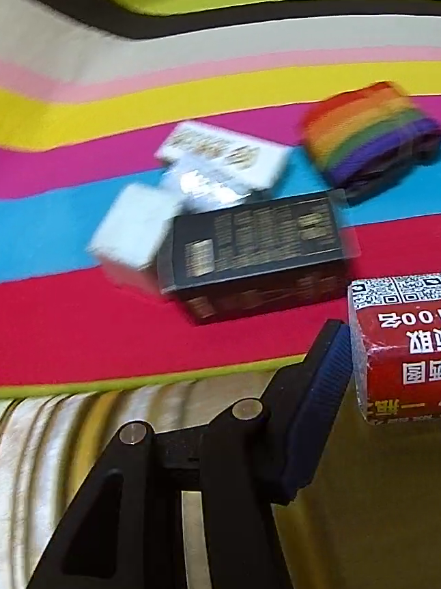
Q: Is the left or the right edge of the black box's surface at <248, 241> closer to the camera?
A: the right edge
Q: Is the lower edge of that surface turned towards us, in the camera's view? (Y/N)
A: Y
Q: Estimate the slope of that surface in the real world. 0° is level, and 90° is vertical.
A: 1°
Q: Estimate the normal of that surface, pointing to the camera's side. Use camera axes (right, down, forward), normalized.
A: (-0.26, -0.40, -0.88)
